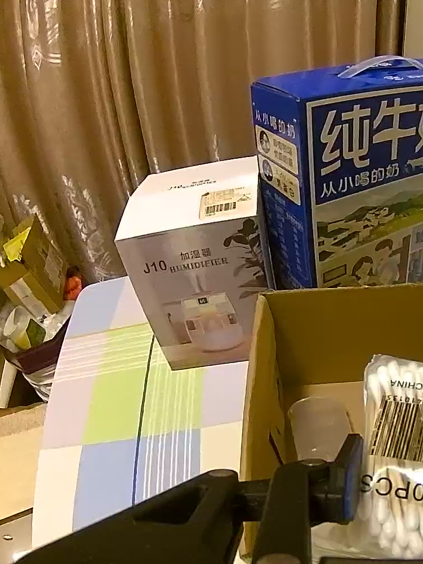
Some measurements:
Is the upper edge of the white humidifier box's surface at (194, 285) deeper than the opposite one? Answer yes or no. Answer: no
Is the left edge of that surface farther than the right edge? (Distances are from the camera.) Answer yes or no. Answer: yes
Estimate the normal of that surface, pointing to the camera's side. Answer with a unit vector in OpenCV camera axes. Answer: x=-0.08, y=0.62, z=-0.78
